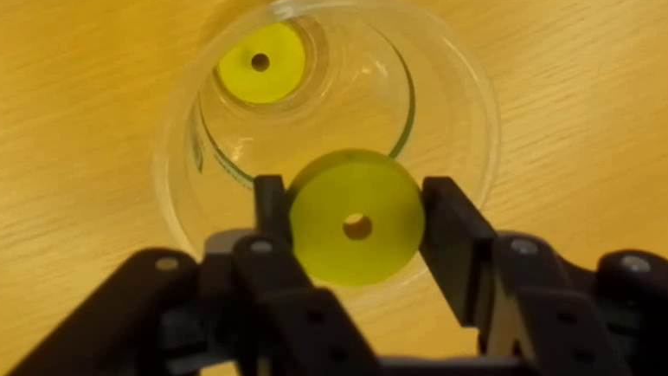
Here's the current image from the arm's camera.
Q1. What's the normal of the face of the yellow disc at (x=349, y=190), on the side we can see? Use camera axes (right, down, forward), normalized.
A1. [0.16, 0.28, -0.95]

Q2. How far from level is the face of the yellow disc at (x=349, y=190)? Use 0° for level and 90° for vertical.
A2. 13°

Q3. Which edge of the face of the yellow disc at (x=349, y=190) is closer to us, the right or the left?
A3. Left

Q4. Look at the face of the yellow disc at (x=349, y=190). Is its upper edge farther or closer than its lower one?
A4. Closer

